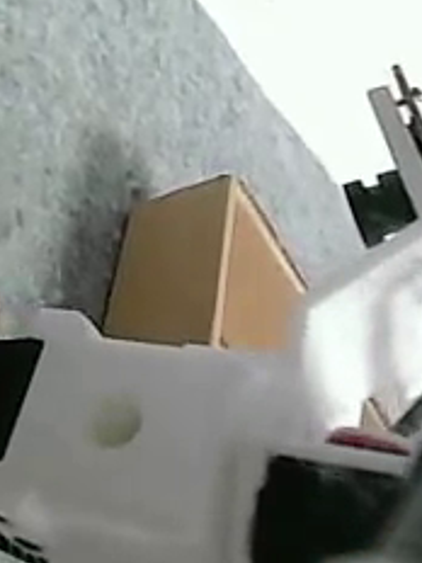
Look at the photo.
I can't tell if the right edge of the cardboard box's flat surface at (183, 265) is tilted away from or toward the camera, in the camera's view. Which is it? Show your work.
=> Normal (right, down, forward): x=-0.43, y=-0.71, z=-0.55
Result: toward the camera
